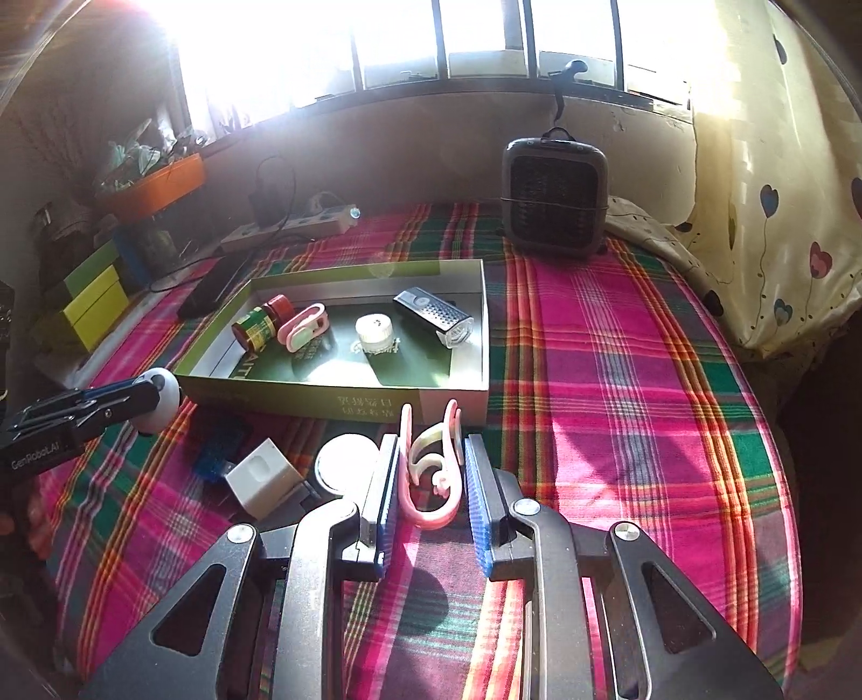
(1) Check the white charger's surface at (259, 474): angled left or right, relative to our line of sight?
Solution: left
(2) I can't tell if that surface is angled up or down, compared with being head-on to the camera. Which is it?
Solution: up
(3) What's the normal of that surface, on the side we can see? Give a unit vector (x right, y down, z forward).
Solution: x=-0.12, y=-0.72, z=-0.68
